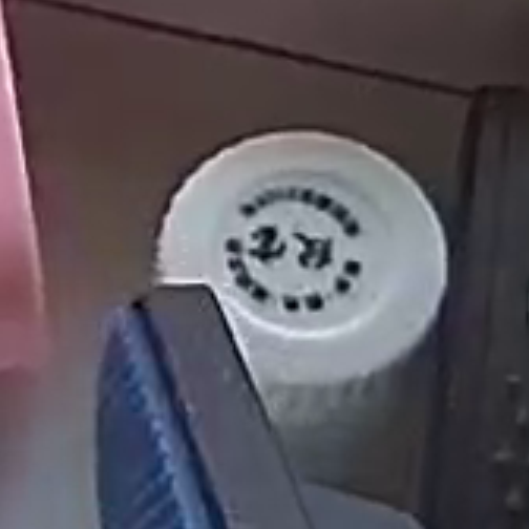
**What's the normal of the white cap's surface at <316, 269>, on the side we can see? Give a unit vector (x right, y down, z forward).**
[0.08, -0.46, -0.88]

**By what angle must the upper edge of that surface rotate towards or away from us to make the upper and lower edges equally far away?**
Turn it towards us by 28°.

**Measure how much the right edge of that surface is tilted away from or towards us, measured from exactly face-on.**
Away from us by 7°.

